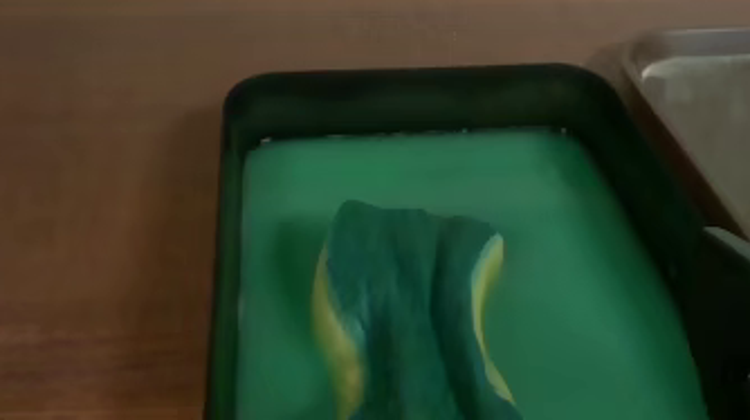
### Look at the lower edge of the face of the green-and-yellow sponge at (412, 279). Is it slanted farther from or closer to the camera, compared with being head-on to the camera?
closer to the camera

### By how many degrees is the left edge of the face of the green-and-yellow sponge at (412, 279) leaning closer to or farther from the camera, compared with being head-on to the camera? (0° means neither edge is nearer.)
0 degrees

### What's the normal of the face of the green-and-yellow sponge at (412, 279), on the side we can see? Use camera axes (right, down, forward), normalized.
x=-0.04, y=-0.55, z=-0.84

